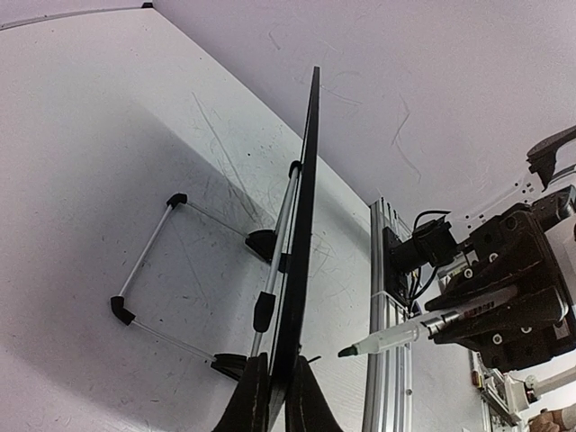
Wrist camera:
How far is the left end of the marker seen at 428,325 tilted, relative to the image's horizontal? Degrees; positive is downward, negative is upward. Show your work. Ends: left 337,353; right 516,288
Result: 20
